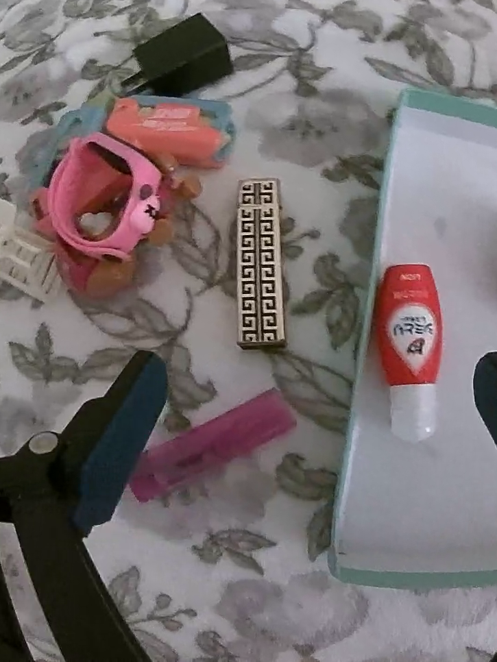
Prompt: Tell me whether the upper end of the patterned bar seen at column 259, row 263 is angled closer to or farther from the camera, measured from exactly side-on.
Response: Farther.

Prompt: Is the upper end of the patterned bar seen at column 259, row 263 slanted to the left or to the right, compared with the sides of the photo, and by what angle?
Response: Left by 2°.

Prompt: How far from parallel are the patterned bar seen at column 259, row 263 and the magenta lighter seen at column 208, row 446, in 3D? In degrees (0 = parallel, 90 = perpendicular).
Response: 64°.

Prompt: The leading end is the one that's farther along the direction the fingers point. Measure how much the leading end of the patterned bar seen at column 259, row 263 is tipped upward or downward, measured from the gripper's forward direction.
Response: Up by 52°.

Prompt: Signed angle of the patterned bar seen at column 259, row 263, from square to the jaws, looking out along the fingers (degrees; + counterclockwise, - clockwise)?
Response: 6

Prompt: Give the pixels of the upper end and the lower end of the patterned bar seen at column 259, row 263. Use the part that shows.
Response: column 257, row 177 and column 263, row 348

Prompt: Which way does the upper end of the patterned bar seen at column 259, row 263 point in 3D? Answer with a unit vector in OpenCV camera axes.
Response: (-0.03, -0.98, 0.19)

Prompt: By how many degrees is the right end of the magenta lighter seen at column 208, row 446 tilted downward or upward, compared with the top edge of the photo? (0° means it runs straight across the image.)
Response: Up by 27°.

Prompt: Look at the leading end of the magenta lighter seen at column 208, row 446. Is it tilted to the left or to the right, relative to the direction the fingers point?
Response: Right.

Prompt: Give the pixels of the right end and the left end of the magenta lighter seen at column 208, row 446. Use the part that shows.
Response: column 288, row 404 and column 127, row 485

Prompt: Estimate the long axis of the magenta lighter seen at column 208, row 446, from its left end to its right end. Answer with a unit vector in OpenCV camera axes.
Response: (0.88, -0.48, 0.02)

